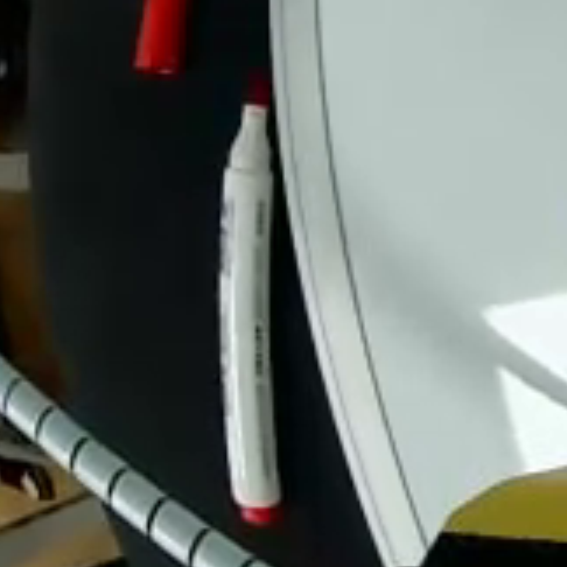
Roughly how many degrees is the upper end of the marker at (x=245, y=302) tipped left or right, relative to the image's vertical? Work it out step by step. Ends: upper (x=260, y=78); lower (x=262, y=526)
Result: 0 degrees.
